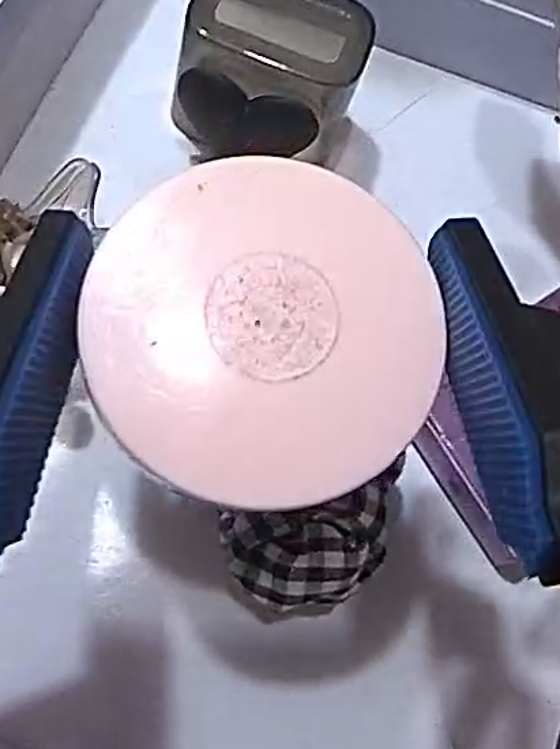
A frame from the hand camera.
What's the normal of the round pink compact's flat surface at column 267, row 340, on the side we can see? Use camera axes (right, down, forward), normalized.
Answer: x=0.14, y=-0.19, z=-0.97
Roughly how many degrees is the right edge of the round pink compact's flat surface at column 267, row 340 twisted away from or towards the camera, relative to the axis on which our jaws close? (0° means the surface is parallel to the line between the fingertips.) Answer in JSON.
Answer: {"direction": "away", "degrees": 6}
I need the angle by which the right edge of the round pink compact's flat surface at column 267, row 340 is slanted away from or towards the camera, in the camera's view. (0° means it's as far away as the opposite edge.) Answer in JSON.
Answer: {"direction": "away", "degrees": 8}
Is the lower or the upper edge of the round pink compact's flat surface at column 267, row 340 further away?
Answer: the upper edge
